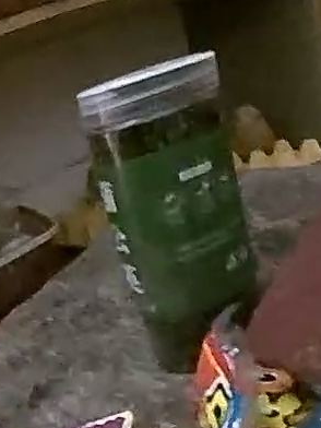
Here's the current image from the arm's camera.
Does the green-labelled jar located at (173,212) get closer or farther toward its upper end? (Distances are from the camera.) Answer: Closer.
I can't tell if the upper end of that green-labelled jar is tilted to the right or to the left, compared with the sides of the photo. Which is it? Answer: Left.
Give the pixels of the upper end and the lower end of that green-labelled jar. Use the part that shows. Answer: (145,65) and (212,359)
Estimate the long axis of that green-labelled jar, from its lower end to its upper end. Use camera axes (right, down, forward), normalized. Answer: [-0.27, -0.94, -0.20]
